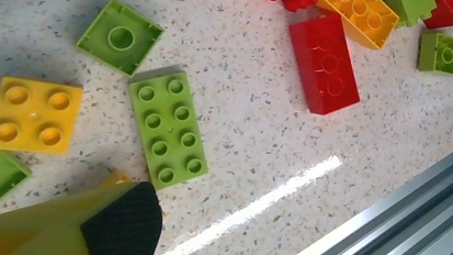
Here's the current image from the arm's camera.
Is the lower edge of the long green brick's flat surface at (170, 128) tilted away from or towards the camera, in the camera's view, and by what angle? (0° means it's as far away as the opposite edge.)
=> 6° away
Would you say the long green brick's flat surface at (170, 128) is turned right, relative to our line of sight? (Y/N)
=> Y
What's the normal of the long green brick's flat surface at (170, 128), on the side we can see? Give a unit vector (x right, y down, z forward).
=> x=0.26, y=0.11, z=-0.96
